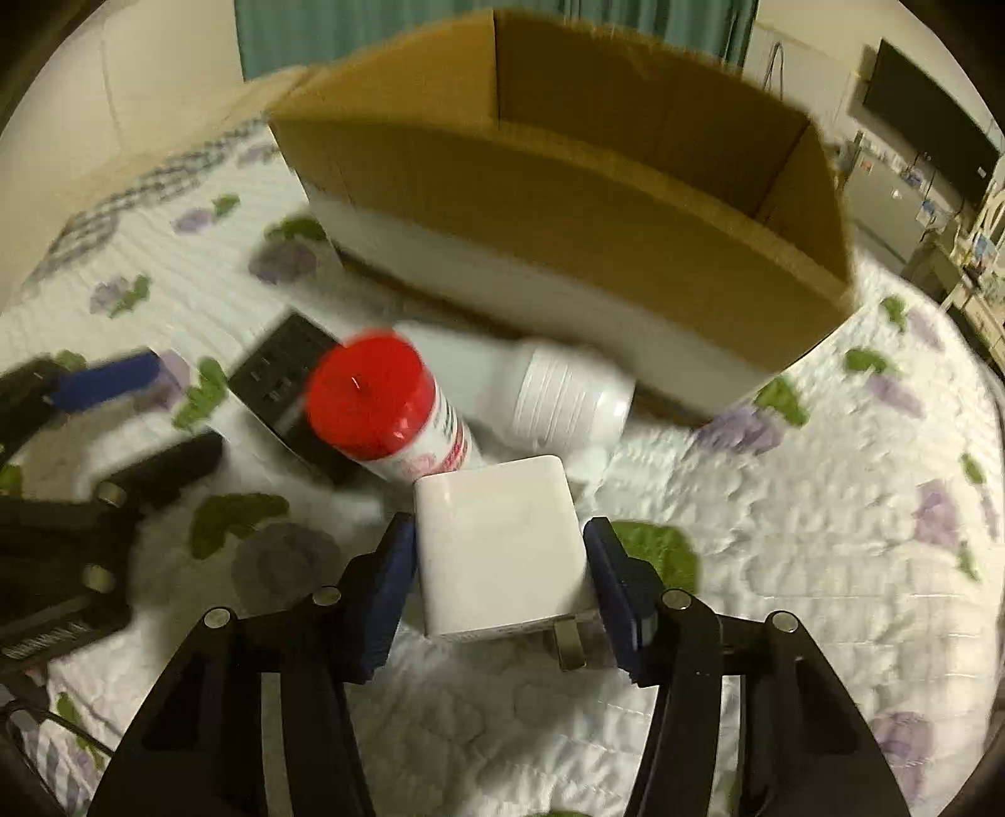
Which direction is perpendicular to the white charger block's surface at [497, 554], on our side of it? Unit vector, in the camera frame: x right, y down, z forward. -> [-0.06, -0.58, -0.81]
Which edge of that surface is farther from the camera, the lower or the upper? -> Upper
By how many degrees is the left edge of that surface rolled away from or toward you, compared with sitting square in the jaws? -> Away by 4°
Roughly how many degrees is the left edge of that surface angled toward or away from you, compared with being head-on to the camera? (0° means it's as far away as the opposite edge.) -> Away by 5°
